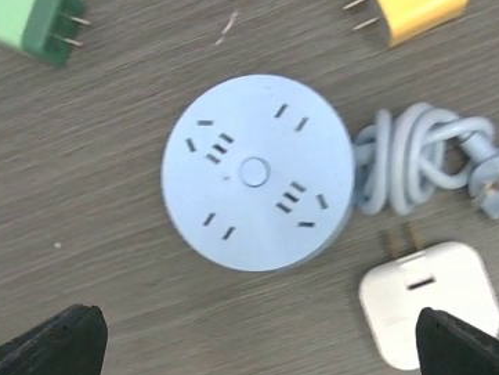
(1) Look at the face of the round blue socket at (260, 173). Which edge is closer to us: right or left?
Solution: Right.
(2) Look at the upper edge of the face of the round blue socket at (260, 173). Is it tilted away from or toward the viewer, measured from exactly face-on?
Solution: Away.
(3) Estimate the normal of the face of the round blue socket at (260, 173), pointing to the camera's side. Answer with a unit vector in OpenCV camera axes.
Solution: (-0.24, -0.12, -0.96)
